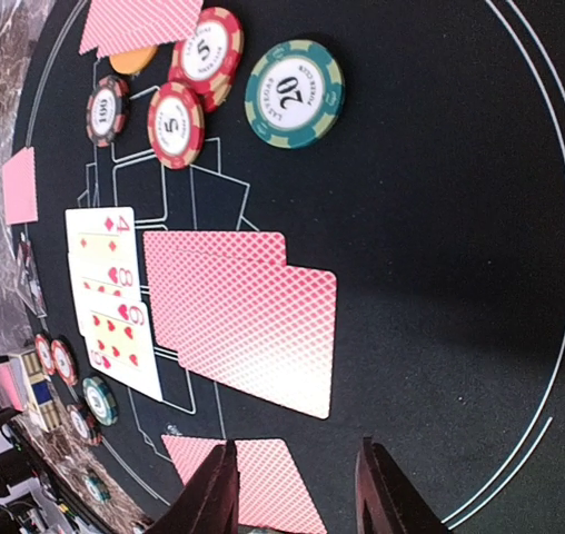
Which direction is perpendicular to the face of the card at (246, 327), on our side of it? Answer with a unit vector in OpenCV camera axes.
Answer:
[-0.54, 0.18, -0.82]
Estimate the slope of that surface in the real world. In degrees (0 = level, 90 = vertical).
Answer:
0°
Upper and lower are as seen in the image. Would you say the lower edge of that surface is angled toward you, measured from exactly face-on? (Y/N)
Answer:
N
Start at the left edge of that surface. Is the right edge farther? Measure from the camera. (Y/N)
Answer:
N
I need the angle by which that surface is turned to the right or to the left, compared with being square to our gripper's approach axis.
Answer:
left by 31°
